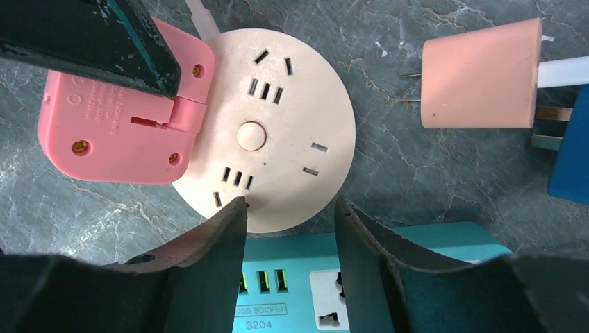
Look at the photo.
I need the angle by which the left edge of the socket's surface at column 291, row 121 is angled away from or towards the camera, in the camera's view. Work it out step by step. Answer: Normal (right, down, forward): [-0.09, 0.17, -0.98]
Result: Away by 6°
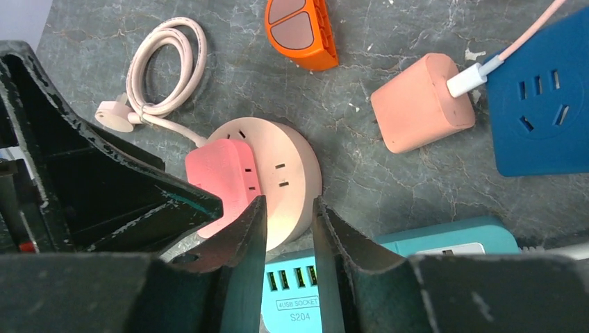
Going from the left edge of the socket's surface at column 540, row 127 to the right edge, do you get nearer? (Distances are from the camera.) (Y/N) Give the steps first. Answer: Normal (right, down, forward): [-0.97, 0.07, -0.23]
Result: Y
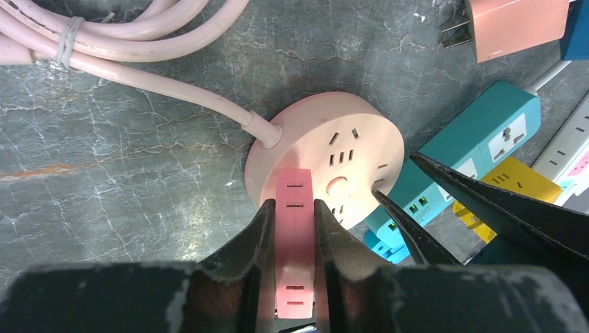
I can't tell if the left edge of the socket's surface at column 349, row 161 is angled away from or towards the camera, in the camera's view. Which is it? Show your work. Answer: Normal (right, down, forward): [0.40, 0.55, -0.73]
Result: Towards
